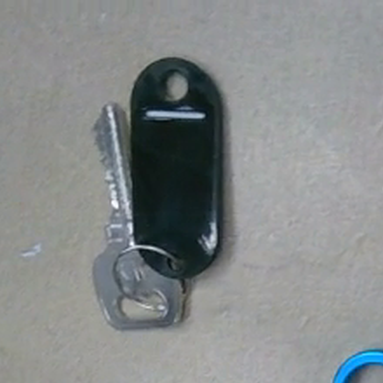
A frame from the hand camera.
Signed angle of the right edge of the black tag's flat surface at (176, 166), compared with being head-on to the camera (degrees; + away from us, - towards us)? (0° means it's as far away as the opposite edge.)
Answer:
-31
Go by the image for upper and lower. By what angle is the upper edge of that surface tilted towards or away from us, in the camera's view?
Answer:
7 degrees away.
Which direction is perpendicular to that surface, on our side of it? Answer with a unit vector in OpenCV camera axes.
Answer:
x=-0.50, y=-0.08, z=-0.86
